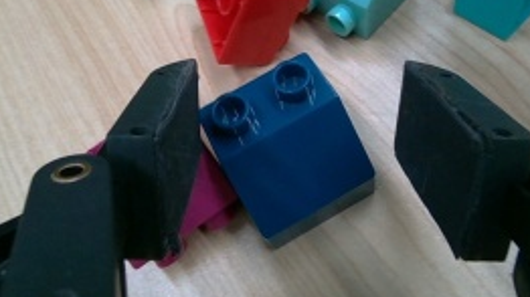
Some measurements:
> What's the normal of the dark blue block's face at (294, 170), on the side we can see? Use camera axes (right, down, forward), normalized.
[0.14, 0.28, -0.95]
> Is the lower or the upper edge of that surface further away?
Lower.
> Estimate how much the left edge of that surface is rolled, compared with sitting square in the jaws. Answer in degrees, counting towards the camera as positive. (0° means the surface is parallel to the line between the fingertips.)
8
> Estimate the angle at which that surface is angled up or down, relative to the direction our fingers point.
10° up.
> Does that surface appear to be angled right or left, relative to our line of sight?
Right.
